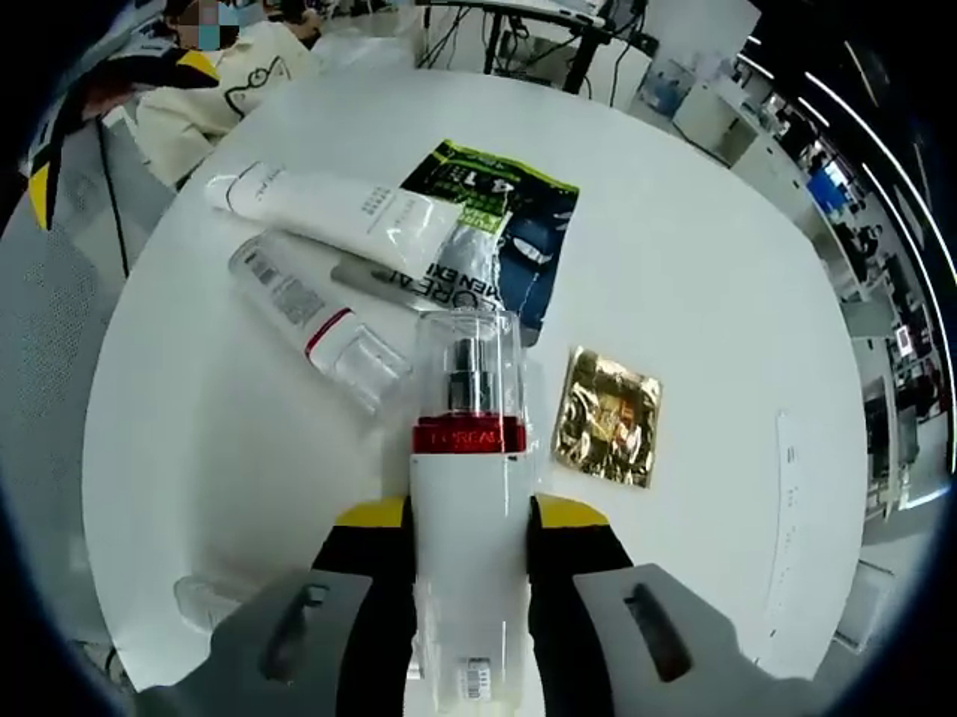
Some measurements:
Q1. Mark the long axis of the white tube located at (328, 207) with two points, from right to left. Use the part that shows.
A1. (448, 245) and (207, 184)

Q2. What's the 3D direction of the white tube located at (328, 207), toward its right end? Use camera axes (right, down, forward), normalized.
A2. x=0.93, y=0.34, z=0.14

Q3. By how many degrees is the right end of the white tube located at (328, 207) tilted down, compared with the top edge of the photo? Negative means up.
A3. 14

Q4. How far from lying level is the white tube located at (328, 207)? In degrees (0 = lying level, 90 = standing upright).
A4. 6 degrees

